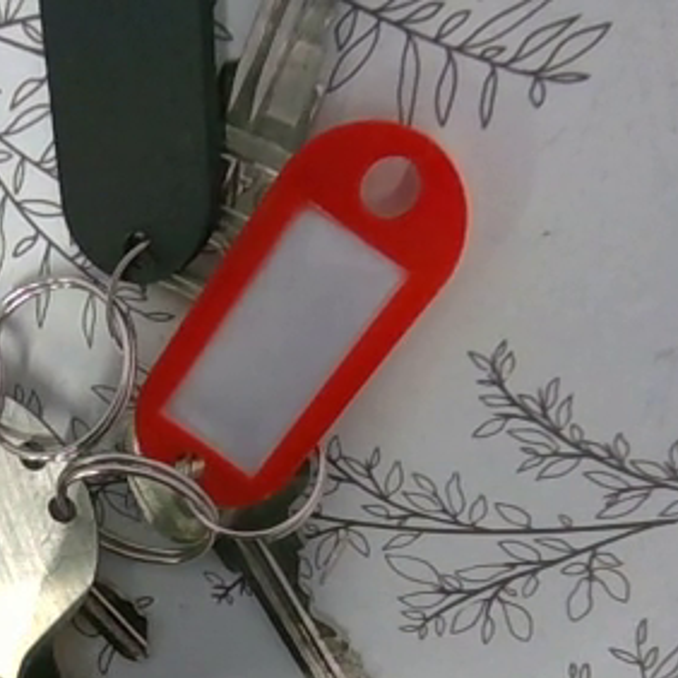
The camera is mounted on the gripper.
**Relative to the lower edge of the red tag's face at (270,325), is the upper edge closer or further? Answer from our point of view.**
Closer

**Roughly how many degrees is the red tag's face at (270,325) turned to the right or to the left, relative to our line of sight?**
To the left by 8°

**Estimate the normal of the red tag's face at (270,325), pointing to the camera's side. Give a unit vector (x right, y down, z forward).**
[-0.07, 0.22, -0.97]

